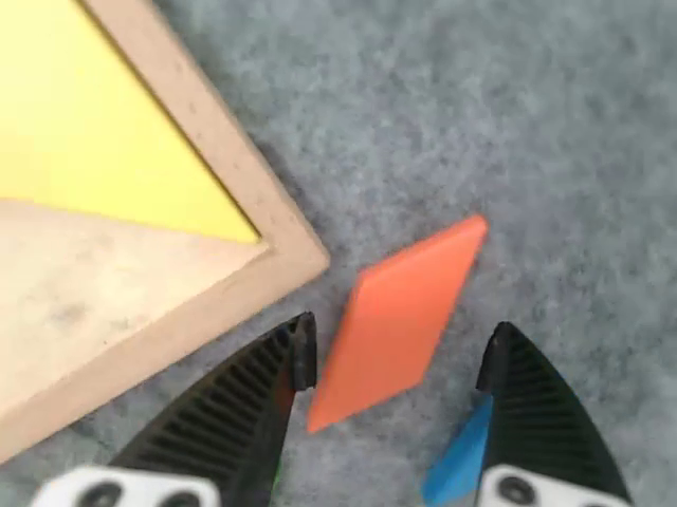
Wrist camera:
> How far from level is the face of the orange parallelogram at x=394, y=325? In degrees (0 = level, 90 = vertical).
3 deg
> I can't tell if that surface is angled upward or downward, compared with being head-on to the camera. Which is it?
down
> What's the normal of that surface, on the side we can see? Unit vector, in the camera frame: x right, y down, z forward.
(0.07, 0.38, -0.92)
